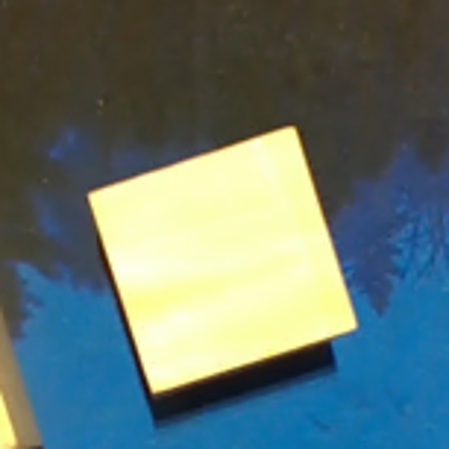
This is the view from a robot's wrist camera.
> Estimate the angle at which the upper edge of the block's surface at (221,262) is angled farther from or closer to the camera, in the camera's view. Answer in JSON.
{"direction": "farther", "degrees": 7}
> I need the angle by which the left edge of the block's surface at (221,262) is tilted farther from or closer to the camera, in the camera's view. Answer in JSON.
{"direction": "closer", "degrees": 3}
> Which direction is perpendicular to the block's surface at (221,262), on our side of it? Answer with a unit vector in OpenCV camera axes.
(0.06, -0.15, -0.99)
